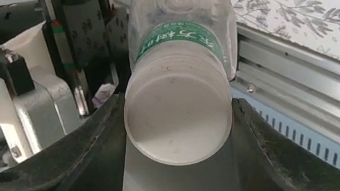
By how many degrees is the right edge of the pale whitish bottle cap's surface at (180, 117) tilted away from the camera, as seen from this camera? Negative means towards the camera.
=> -2
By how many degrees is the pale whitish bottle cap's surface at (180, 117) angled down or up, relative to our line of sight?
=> 27° down
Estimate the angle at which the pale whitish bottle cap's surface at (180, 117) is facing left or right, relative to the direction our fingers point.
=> 1° left
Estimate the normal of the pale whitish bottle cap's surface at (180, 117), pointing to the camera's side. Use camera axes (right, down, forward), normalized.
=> x=-0.06, y=0.41, z=-0.91
